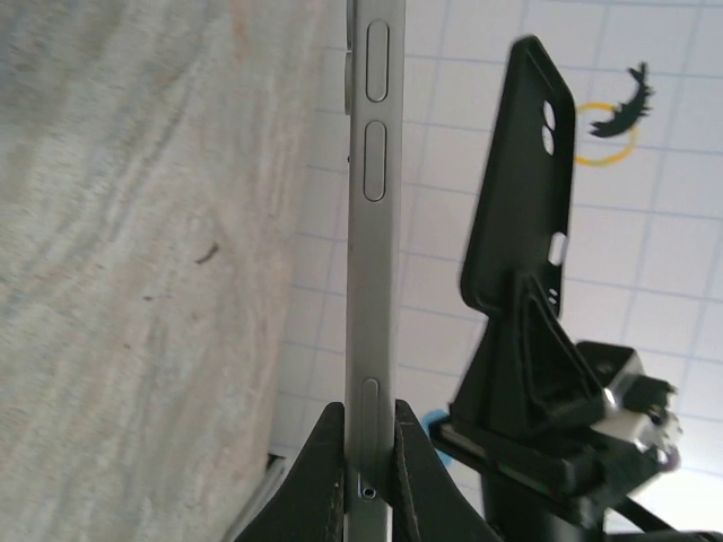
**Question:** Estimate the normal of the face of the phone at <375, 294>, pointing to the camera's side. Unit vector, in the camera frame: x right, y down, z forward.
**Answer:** x=0.00, y=0.06, z=-1.00

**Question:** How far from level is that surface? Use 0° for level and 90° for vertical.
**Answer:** 81°

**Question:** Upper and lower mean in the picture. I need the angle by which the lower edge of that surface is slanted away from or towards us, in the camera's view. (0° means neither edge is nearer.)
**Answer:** away by 7°

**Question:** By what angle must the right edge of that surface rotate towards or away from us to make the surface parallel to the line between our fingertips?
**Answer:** 0°

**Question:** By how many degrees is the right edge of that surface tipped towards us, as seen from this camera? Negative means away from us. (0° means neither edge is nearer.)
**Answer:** -2

